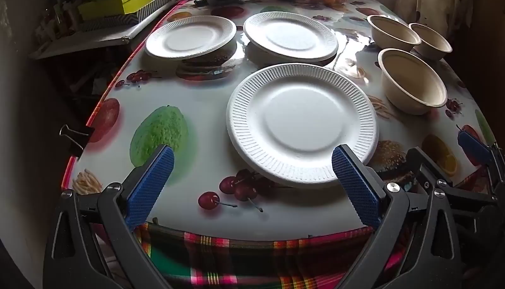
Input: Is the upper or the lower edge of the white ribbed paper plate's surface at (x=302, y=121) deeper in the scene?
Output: Upper.
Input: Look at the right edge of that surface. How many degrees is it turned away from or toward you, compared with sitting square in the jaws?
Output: Toward by 2°.
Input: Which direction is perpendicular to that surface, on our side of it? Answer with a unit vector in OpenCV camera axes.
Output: (-0.01, -0.49, -0.87)
